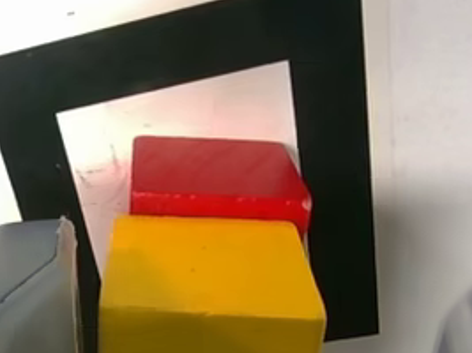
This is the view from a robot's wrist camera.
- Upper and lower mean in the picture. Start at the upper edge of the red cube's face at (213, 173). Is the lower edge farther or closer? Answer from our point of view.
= Closer
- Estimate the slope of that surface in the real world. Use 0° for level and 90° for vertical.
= 88 degrees
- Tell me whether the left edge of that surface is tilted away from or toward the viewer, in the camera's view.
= Toward
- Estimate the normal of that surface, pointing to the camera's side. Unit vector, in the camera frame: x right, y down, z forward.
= (0.10, -0.91, -0.39)
